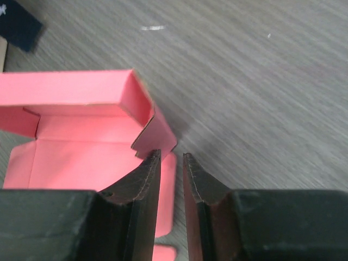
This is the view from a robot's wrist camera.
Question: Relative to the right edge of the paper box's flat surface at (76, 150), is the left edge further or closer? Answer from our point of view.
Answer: further

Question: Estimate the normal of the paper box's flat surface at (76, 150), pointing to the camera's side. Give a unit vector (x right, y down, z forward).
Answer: [-0.09, -0.19, -0.98]

